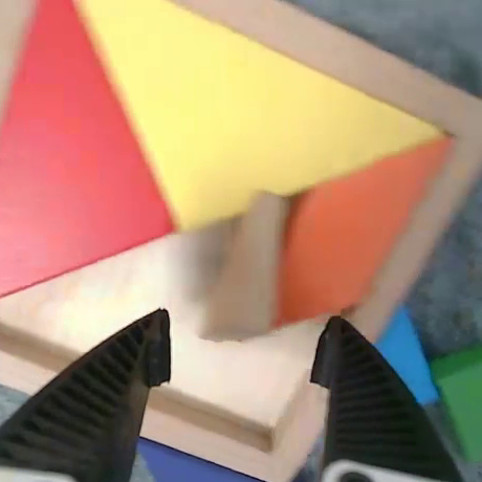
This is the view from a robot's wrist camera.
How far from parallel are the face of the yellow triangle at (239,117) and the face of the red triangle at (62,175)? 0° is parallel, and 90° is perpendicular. 1°
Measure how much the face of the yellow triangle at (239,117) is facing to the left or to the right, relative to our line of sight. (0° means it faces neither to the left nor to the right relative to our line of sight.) to the right by 4°
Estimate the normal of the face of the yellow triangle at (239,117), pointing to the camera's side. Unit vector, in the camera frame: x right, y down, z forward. [0.08, 0.29, -0.95]
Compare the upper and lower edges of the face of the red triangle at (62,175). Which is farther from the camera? the lower edge
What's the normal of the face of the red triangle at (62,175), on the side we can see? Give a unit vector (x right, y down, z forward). [0.07, 0.28, -0.96]
